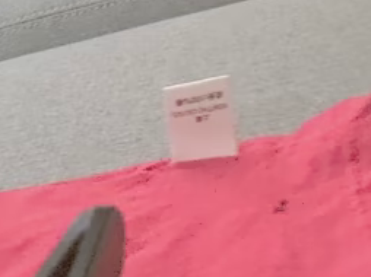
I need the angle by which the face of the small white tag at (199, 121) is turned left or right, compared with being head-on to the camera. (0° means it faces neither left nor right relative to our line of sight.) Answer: 3° right.
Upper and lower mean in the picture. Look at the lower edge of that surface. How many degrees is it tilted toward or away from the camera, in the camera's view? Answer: 22° away.
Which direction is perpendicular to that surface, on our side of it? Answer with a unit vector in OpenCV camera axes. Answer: x=0.03, y=0.40, z=-0.92
